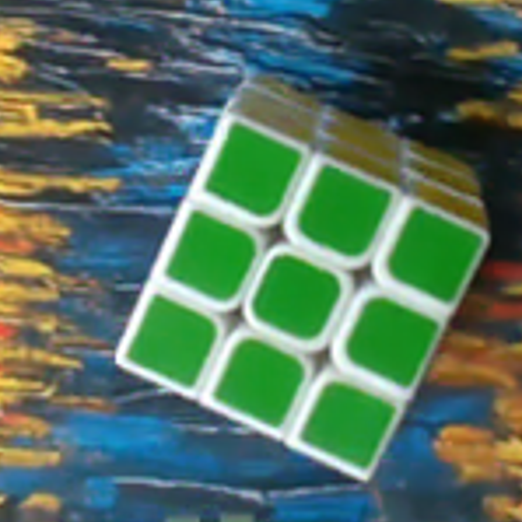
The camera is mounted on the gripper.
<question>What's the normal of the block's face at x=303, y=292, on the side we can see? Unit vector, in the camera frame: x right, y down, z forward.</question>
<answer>(-0.09, 0.25, -0.96)</answer>
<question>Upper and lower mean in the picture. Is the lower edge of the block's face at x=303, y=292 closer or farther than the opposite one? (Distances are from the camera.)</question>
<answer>Farther.</answer>
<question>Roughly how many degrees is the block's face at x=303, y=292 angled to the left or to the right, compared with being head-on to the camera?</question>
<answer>Left by 4 deg.</answer>
